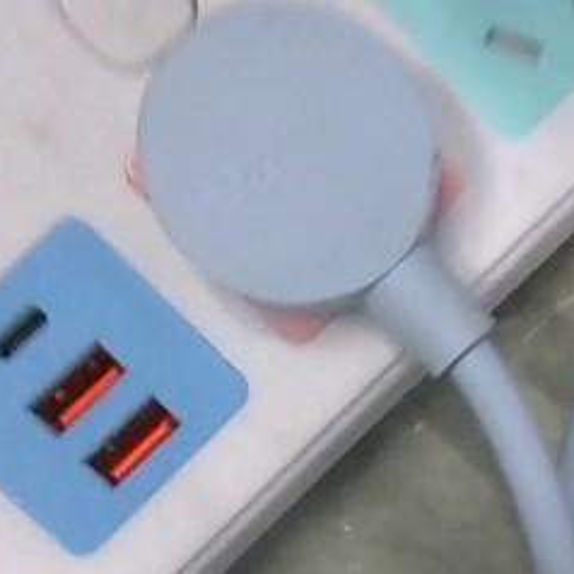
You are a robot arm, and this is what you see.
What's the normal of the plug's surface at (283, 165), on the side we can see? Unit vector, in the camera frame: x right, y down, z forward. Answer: [-0.10, -0.13, -0.99]
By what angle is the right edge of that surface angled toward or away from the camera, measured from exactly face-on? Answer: 6° toward.
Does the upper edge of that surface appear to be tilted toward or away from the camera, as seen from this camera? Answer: Away.
